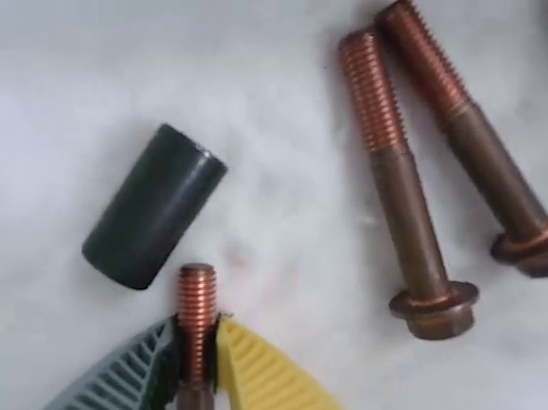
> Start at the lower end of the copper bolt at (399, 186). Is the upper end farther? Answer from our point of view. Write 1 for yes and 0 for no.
0
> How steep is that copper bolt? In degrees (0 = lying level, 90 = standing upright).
3°
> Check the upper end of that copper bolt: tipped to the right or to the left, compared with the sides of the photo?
to the left
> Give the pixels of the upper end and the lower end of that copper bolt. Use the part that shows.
(354, 32) and (444, 338)
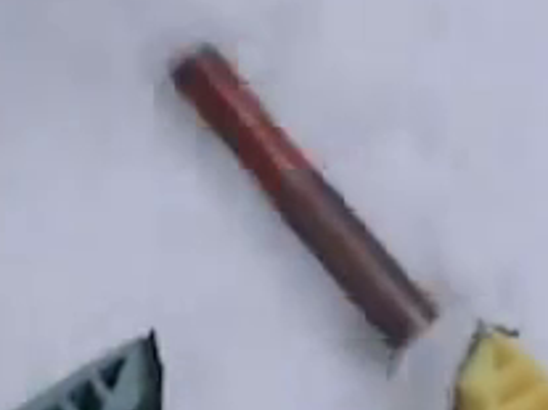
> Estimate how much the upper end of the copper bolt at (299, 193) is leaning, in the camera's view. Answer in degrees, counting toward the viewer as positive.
2
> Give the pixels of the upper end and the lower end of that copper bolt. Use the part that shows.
(182, 56) and (418, 333)
